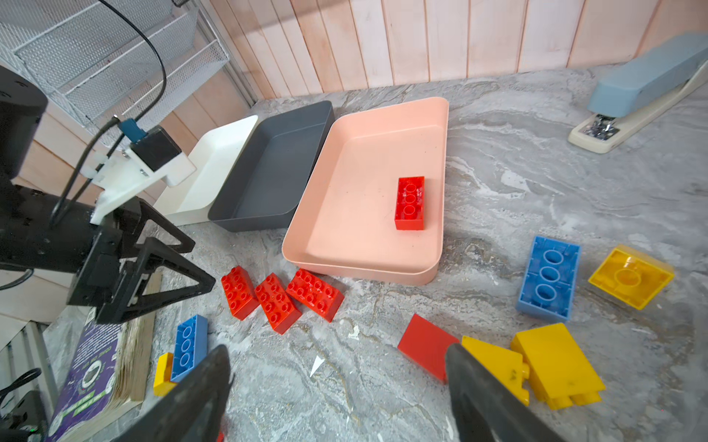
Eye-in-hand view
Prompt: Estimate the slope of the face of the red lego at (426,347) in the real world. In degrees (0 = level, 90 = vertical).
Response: 0 degrees.

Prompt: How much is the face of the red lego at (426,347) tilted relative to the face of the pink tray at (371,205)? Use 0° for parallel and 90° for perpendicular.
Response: 0 degrees.

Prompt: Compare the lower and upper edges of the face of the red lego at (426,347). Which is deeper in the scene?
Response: Upper.

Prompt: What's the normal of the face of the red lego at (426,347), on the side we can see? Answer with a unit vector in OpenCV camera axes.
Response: (-0.31, -0.58, -0.75)

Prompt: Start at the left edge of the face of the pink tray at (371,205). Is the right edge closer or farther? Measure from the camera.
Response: Closer.

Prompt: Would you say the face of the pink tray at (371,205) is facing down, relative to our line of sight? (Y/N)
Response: N

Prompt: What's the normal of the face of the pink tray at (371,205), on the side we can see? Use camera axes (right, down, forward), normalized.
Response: (-0.31, -0.58, -0.76)

